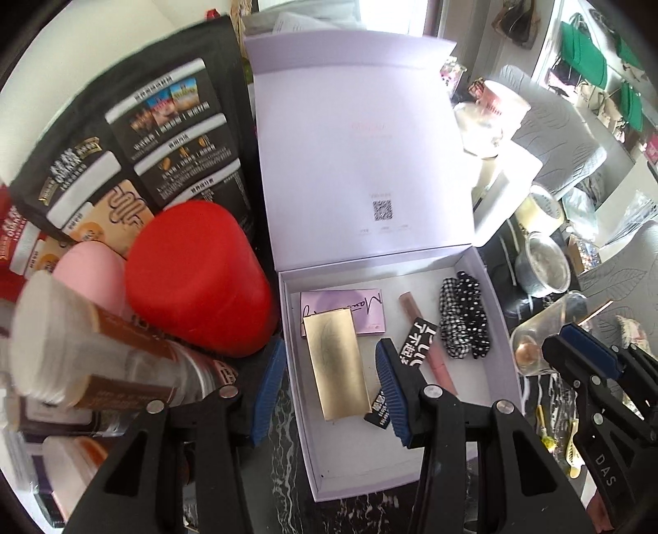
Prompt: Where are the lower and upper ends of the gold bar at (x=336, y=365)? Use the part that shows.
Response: (x=347, y=418) and (x=326, y=311)

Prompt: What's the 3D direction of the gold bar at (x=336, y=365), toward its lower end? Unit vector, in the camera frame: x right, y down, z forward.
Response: (0.18, 0.95, -0.25)

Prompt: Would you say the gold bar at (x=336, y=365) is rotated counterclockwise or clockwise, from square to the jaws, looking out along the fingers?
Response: Counterclockwise.

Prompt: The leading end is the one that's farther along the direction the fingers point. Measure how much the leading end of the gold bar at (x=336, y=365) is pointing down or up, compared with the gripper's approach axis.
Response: Up by 62°.

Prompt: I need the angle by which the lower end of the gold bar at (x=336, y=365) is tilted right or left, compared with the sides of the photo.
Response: Right by 11°.

